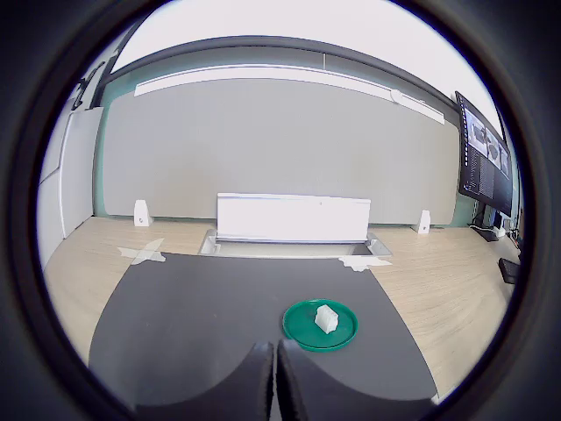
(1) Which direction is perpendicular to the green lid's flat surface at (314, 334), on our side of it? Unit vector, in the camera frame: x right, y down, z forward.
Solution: (0.05, -0.94, -0.33)
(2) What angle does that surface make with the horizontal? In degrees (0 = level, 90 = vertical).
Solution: 1°
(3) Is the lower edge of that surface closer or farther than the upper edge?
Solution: closer
